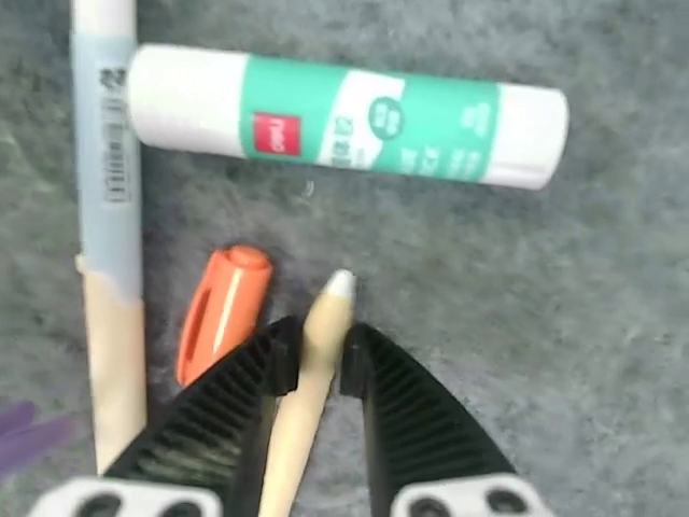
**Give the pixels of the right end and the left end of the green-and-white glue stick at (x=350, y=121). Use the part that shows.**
(x=563, y=146) and (x=128, y=93)

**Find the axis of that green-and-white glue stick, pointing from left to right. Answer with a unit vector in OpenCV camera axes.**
x=0.99, y=0.12, z=-0.03

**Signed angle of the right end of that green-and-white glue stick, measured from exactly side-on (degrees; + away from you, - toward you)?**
-3

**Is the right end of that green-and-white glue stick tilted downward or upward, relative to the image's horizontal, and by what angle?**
7 deg downward

